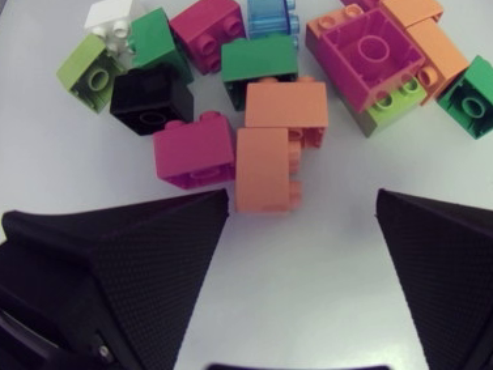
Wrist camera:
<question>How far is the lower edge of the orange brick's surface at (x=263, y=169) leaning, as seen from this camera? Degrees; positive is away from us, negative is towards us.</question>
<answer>-11</answer>
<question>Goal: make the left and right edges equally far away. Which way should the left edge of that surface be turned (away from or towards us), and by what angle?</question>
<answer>Turn it towards us by 6°</answer>
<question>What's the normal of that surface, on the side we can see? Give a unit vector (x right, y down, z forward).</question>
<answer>x=-0.16, y=-0.15, z=-0.98</answer>
